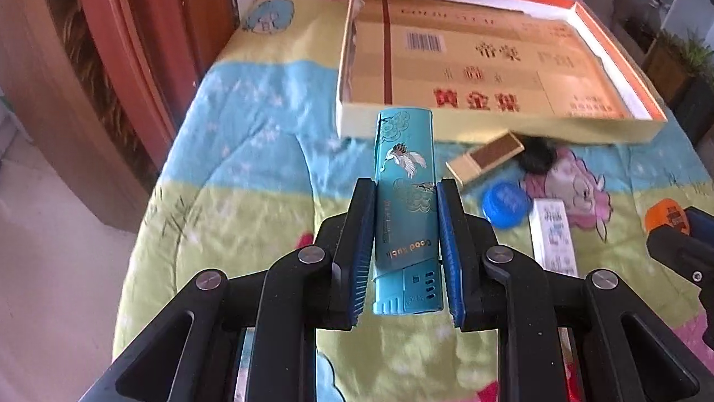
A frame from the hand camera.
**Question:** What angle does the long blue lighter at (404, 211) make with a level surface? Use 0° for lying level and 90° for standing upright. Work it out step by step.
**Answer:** Ends: upper (400, 107); lower (408, 314)
Axis, lower to upper (right, down, forward): (0.02, -0.95, 0.30)
Up: (0.03, -0.49, -0.87)
Result: 12 degrees

